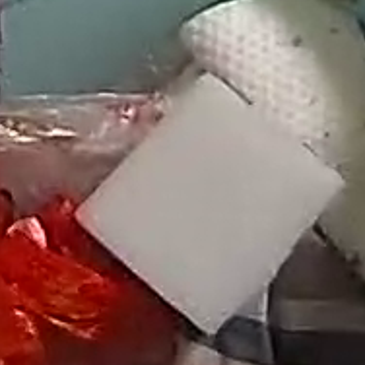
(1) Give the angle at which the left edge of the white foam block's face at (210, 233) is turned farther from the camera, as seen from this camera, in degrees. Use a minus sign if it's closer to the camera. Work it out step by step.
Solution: Normal (right, down, forward): [-0.02, -0.01, -1.00]
Result: 0
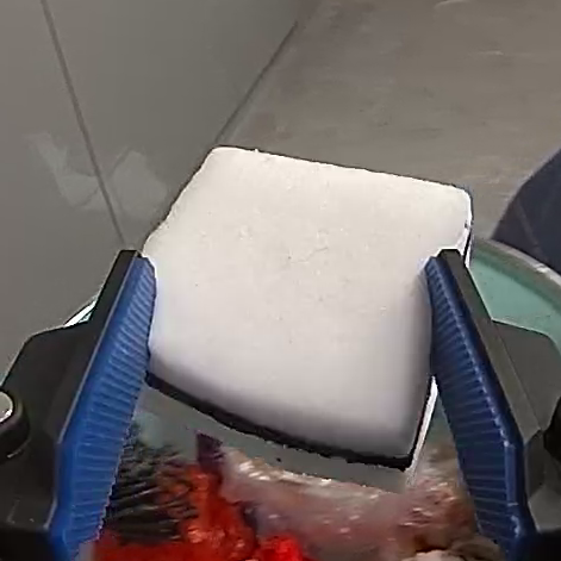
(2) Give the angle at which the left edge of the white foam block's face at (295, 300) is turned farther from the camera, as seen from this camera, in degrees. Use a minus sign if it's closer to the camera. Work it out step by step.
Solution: Normal (right, down, forward): [-0.07, -0.56, -0.83]
Result: 4
